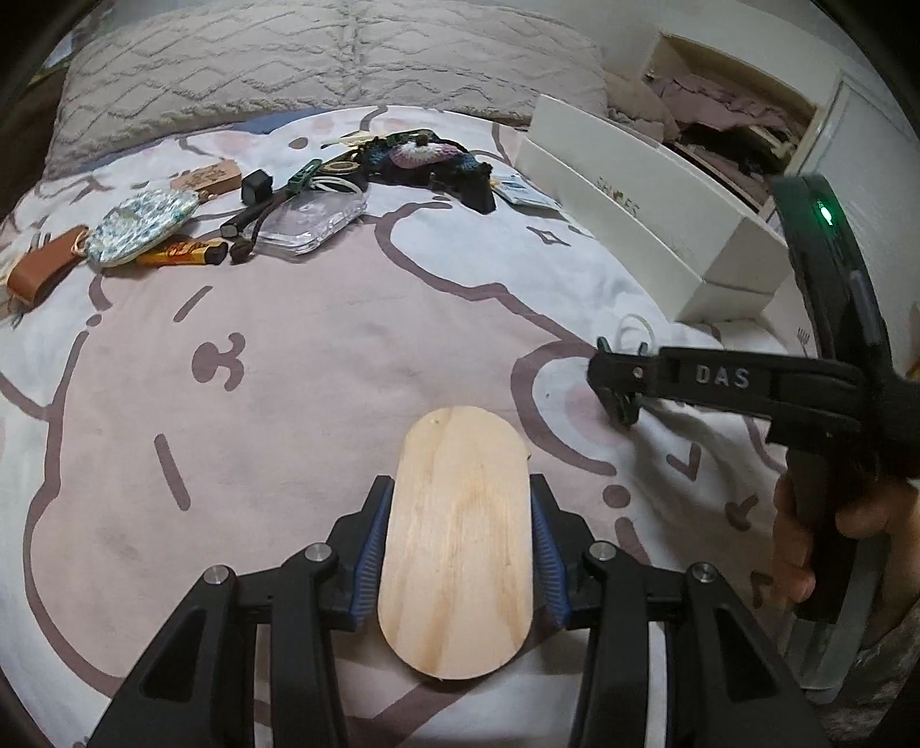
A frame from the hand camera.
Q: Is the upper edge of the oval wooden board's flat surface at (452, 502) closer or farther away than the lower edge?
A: farther away
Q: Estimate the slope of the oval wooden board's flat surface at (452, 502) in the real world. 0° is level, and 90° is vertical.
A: 10°
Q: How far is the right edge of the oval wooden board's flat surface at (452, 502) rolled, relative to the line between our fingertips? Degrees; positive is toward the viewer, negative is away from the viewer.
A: -1
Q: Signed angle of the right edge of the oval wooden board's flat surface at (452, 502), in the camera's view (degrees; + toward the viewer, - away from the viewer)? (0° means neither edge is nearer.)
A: -2
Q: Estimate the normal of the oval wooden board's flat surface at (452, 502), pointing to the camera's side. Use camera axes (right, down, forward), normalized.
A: (0.05, -0.65, -0.76)
